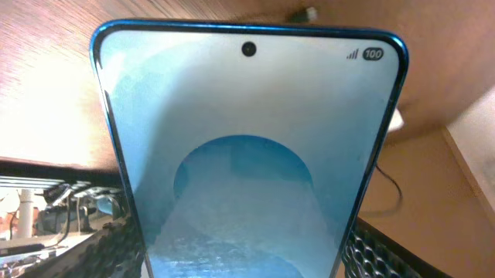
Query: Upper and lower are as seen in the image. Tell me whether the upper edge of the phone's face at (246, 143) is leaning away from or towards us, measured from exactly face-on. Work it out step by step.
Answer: Normal (right, down, forward): (-0.01, 0.46, -0.89)
Result: towards us
